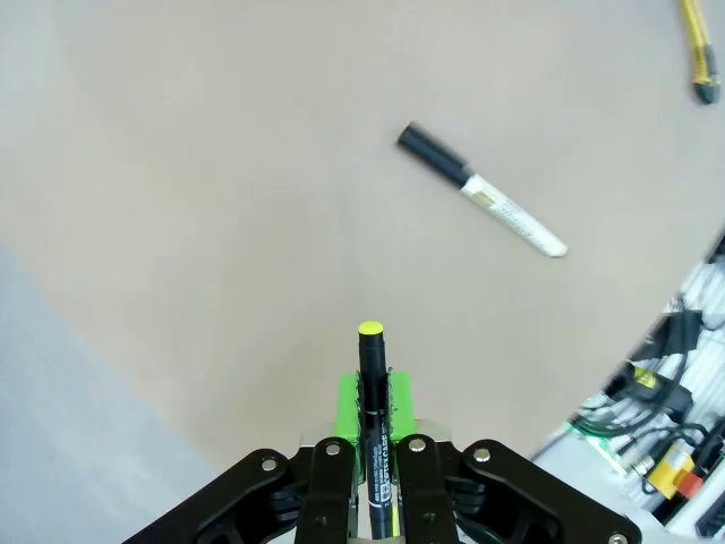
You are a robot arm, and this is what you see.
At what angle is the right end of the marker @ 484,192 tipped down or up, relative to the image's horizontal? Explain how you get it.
Ends: right 561,258; left 403,131
Result: down by 39 deg
